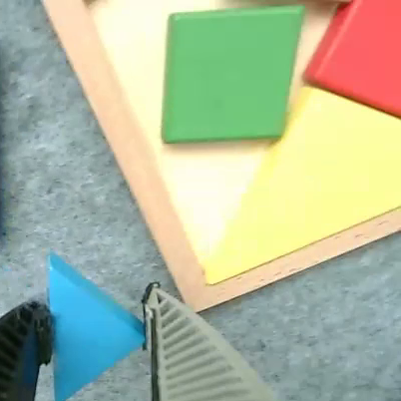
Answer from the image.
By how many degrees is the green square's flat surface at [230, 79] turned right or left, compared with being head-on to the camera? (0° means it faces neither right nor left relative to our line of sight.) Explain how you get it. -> Normal (right, down, forward): x=0.21, y=0.36, z=-0.91
Result: Right by 15°
